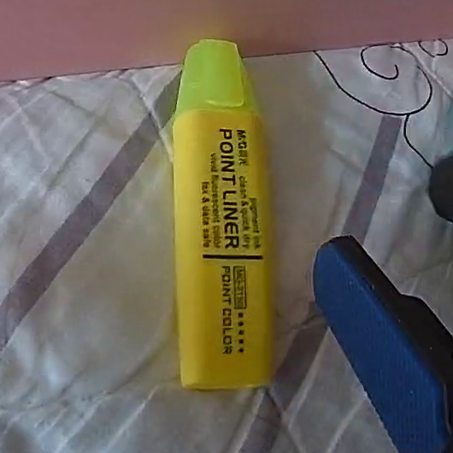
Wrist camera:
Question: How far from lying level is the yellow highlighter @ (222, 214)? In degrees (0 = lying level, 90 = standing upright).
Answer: 4 deg

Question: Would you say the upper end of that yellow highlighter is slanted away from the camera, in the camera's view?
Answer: yes

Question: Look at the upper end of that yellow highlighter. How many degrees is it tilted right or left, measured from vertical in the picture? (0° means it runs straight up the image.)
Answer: left by 3 deg

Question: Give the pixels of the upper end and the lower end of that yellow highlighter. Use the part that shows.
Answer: (209, 40) and (226, 388)

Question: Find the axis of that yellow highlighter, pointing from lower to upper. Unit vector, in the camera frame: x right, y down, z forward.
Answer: (-0.06, -0.93, 0.37)

